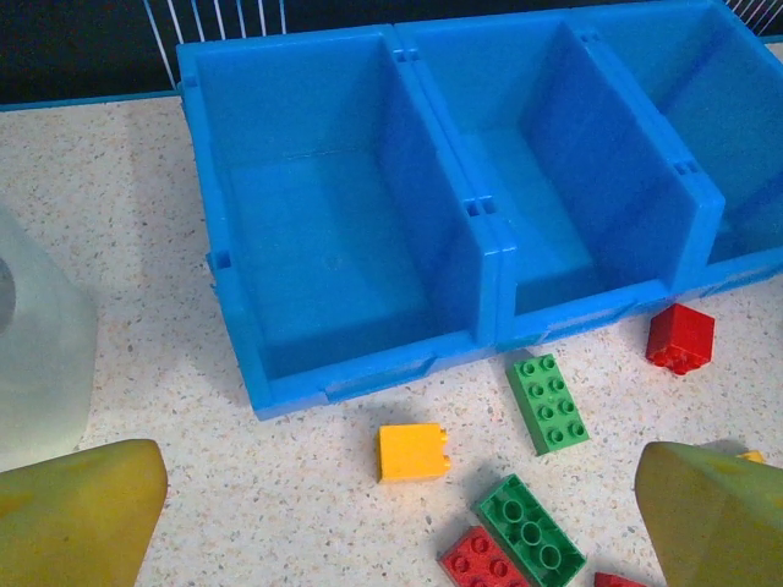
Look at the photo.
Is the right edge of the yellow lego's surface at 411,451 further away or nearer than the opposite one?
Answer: further away
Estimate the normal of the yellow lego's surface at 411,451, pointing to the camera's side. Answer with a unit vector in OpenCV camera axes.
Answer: [0.10, -0.40, -0.91]
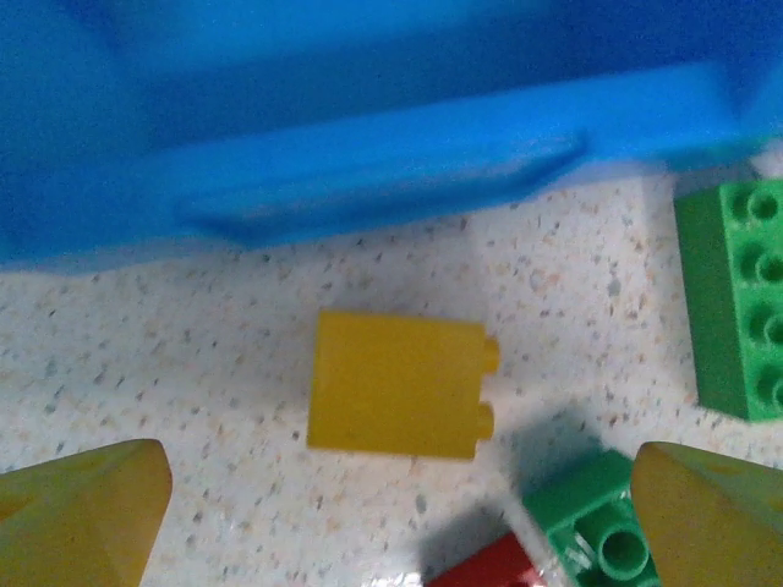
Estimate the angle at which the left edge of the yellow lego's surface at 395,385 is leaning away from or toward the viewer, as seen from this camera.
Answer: 3 degrees toward
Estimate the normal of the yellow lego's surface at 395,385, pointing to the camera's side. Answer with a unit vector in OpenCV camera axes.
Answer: [0.04, -0.03, -1.00]
